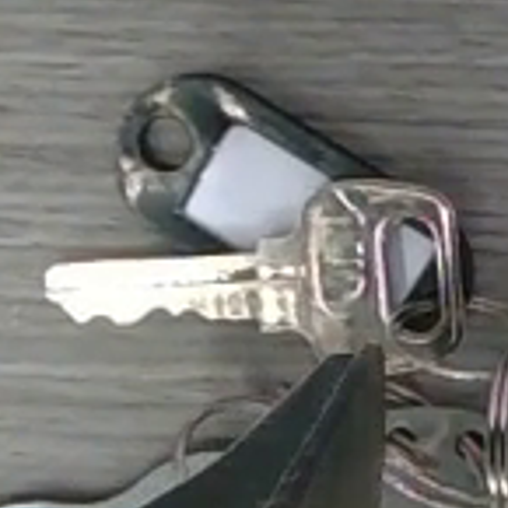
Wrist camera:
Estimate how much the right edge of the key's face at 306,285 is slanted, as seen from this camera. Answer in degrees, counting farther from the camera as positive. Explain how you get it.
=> Normal (right, down, forward): [-0.23, 0.18, -0.96]
Result: -11
